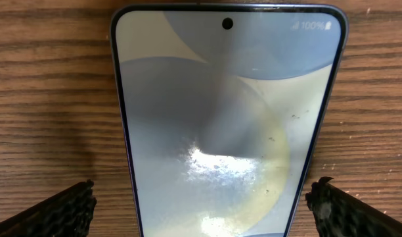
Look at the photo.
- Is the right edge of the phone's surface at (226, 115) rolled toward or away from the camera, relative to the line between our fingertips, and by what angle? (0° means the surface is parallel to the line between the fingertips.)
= 2° toward
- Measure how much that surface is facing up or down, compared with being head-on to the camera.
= 24° down
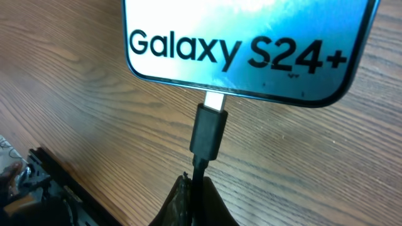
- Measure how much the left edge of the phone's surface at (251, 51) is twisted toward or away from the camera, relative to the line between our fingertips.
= 20° away
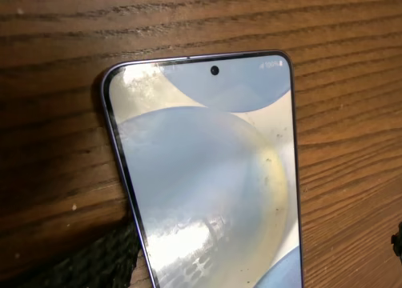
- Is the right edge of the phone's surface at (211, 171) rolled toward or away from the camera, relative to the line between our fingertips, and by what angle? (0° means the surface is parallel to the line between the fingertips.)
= 33° away
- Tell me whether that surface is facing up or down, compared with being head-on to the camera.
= Down
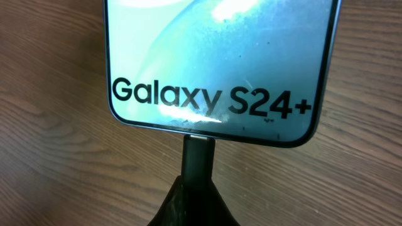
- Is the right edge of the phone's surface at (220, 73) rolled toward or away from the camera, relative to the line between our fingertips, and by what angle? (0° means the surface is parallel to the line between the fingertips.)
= 13° toward
